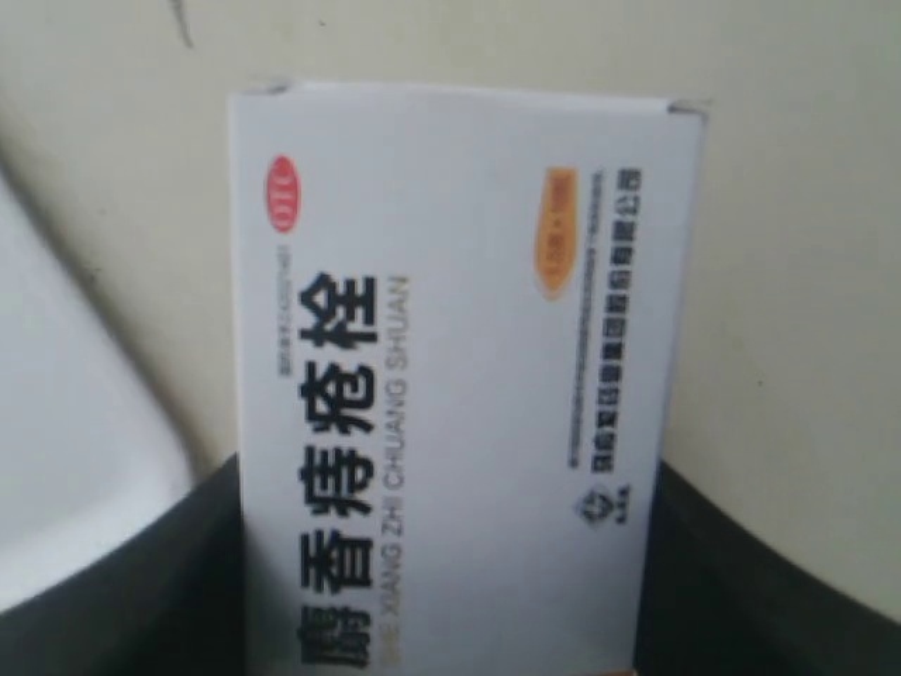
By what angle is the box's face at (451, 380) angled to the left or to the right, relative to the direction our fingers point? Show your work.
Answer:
Normal (right, down, forward): [0.02, 0.31, -0.95]
Fingers: [0.00, -0.39, 0.92]
Result: 1 degree to the right
